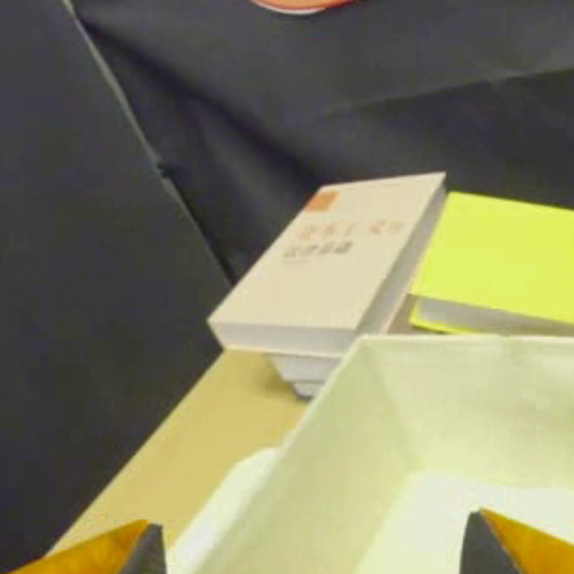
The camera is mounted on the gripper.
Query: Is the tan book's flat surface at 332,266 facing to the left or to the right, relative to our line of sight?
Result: Left
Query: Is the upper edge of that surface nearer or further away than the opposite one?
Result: Further away
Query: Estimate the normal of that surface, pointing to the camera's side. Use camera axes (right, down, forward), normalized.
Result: [-0.39, -0.77, -0.51]
